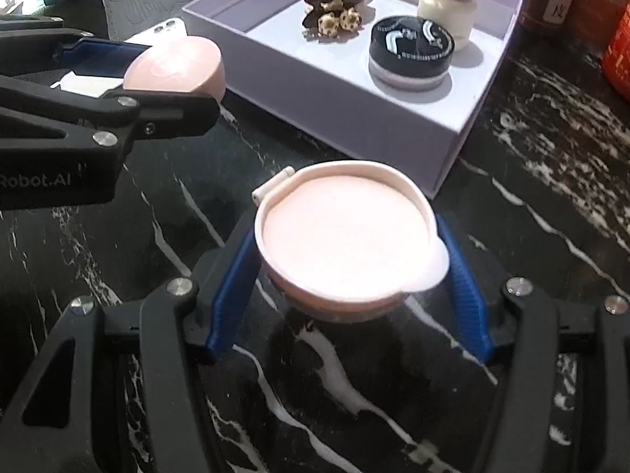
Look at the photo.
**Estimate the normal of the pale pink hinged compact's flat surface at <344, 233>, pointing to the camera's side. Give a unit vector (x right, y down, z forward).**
(-0.04, -0.56, -0.83)

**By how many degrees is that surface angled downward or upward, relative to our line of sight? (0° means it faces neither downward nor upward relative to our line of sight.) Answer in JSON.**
{"direction": "up", "degrees": 34}

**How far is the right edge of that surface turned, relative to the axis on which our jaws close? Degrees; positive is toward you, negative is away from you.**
-2

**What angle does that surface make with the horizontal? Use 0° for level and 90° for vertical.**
10°.

